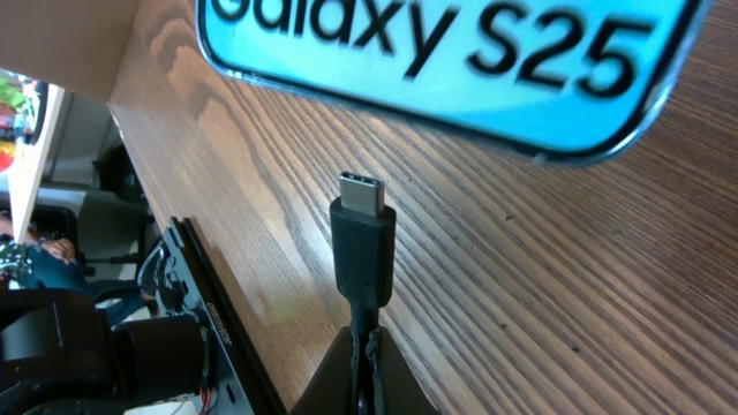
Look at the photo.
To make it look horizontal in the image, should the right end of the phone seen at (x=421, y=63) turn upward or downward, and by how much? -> Turn it up by 8°
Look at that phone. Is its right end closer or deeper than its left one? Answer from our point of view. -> Closer
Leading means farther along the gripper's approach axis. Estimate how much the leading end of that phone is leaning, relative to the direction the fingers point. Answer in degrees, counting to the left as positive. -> 64
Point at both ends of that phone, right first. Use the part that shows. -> (x=671, y=97) and (x=197, y=34)
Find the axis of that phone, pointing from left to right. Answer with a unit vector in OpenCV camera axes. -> [0.90, 0.27, -0.36]
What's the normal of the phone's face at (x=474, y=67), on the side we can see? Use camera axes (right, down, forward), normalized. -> [-0.42, 0.23, -0.88]
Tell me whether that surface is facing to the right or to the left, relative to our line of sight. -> Left
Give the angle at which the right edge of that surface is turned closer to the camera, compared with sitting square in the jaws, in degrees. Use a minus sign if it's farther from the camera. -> 25
